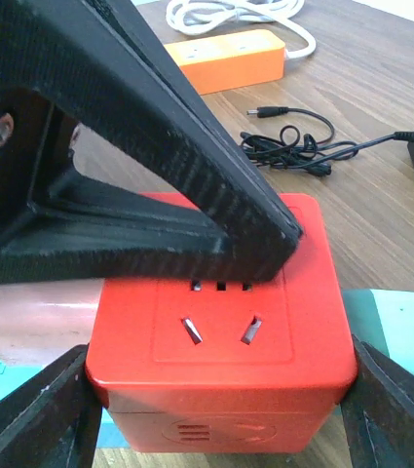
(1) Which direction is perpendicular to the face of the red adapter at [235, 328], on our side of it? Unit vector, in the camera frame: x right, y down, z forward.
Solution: (0.01, -0.64, -0.76)
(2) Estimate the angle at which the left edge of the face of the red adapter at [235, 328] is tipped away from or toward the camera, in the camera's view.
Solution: 4 degrees toward.
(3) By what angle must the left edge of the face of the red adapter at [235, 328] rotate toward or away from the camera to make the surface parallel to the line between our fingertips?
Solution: Turn it 2 degrees away from the camera.
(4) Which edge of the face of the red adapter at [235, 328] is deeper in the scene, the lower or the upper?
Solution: Upper.
